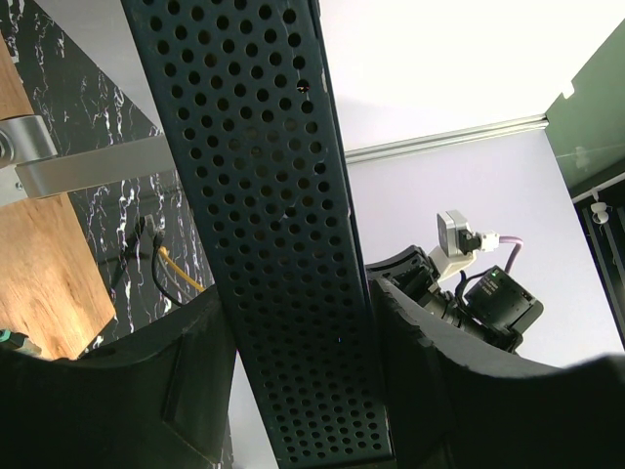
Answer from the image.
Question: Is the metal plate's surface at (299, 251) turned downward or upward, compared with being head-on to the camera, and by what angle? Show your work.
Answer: Normal (right, down, forward): x=-0.02, y=0.36, z=-0.93
Result: 24° down

